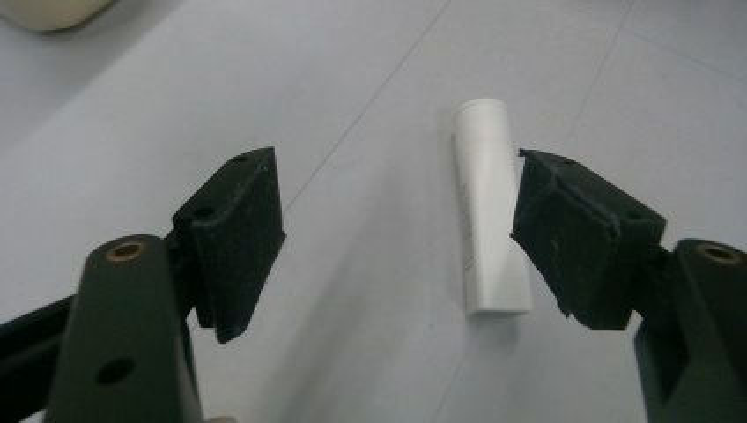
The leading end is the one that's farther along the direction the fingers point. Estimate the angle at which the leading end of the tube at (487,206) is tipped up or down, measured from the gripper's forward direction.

51 degrees up

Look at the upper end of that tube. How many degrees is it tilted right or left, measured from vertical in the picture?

4 degrees left

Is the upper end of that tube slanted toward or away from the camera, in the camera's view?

away from the camera

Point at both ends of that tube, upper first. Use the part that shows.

(479,99) and (495,314)

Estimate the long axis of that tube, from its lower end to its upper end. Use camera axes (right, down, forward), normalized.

[0.04, -0.93, 0.36]

